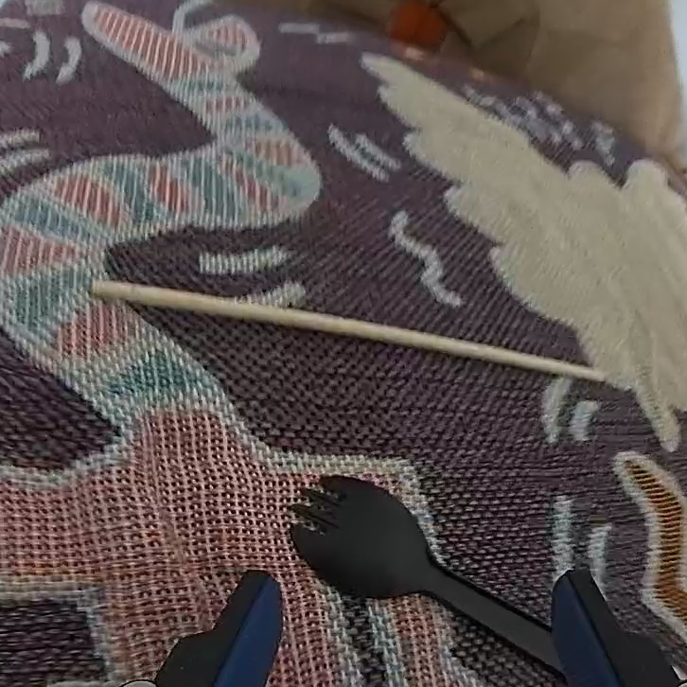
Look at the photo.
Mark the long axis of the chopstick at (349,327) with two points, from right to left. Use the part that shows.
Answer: (606,378) and (91,289)
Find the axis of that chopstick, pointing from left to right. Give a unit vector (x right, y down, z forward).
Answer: [0.93, 0.15, 0.34]
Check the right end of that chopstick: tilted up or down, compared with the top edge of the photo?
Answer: Down
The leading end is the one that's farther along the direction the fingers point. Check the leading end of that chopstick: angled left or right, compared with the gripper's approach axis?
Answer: Right
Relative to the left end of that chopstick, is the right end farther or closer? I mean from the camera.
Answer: Farther
